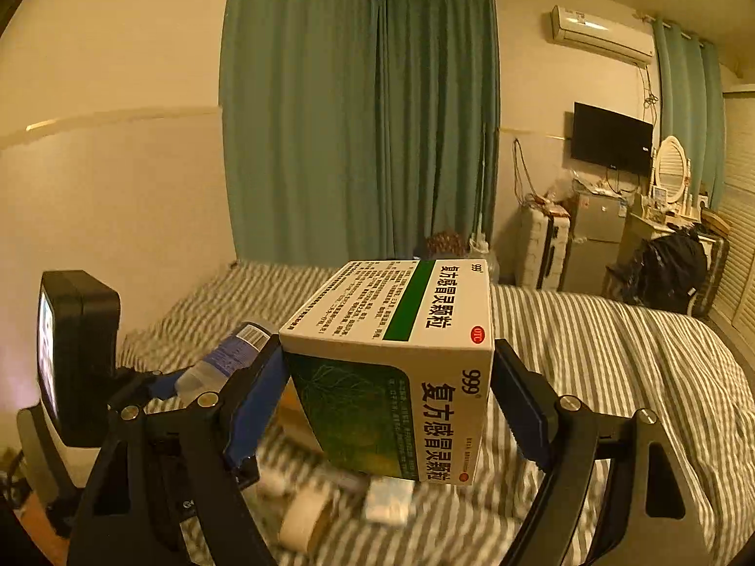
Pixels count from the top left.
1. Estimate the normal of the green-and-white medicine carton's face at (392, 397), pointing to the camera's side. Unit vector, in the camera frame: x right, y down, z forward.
[-0.29, 0.39, -0.87]
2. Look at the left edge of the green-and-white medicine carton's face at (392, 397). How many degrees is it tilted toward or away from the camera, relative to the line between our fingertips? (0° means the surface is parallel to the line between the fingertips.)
15 deg away
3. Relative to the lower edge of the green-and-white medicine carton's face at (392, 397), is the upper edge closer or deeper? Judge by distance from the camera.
closer
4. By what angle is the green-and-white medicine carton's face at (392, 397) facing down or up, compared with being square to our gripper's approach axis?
5 deg down
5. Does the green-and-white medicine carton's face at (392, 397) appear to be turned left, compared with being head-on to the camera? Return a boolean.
true
